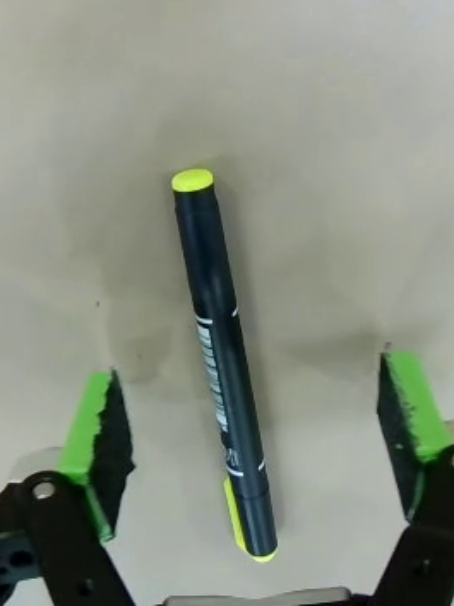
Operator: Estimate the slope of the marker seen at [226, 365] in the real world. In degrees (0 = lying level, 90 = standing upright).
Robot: 1 deg
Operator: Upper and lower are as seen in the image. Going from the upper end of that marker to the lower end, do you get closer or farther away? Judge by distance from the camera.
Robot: farther away
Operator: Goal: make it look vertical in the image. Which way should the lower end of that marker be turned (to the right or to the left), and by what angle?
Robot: turn it to the left by 10 deg
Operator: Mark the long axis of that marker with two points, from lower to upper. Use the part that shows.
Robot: [262, 561] and [191, 169]
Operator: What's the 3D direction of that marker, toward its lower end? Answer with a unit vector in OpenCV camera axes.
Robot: [0.14, 0.85, 0.50]
